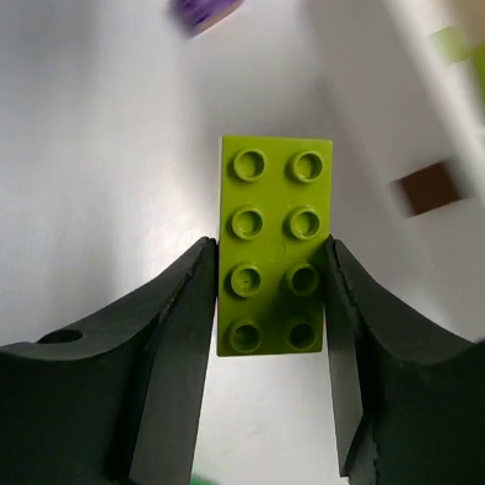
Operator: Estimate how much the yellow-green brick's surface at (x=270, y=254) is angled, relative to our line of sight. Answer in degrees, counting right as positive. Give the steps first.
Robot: Normal (right, down, forward): (0.13, 0.12, -0.98)
Result: 11
